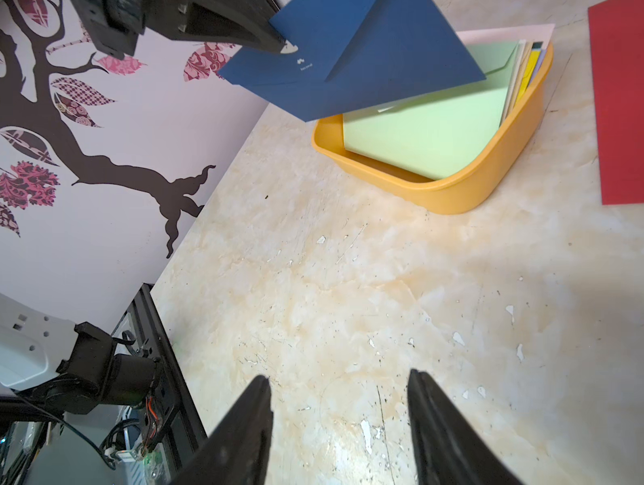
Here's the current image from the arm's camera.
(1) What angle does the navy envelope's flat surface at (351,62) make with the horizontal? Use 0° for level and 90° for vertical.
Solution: 75 degrees
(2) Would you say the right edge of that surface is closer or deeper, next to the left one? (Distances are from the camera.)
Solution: Closer
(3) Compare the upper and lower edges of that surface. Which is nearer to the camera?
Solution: The upper edge
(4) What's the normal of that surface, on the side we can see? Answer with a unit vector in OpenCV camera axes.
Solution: (-0.24, 0.97, -0.03)
